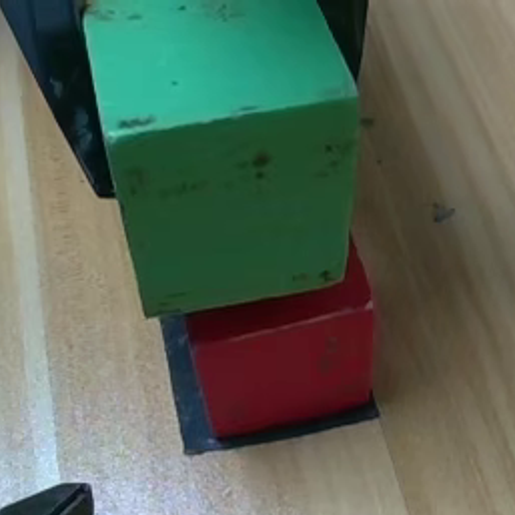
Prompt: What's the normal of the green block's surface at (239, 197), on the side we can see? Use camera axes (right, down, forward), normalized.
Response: (0.15, 0.60, -0.78)

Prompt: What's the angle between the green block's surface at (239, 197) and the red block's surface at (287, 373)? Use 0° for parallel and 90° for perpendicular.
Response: 6°.

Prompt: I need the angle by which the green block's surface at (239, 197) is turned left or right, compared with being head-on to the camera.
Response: Right by 9°.

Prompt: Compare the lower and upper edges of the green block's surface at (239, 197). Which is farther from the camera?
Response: Lower.

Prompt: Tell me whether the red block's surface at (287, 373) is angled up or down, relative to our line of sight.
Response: Down.

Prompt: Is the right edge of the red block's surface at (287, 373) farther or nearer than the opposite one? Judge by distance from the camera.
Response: Farther.

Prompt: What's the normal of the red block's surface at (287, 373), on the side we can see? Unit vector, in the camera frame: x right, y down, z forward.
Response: (0.21, 0.66, -0.72)

